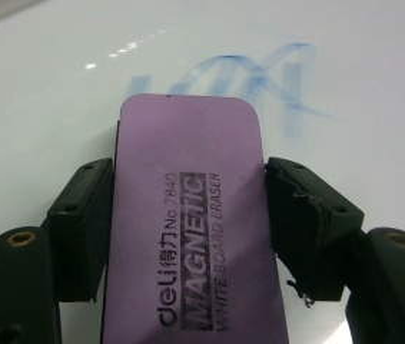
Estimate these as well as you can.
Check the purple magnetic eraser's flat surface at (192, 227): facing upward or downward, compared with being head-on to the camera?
up

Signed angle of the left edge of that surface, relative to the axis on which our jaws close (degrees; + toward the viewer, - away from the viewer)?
3

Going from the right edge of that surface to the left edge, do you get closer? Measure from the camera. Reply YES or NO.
YES

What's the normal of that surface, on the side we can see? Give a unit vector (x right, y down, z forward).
x=0.17, y=-0.44, z=-0.88

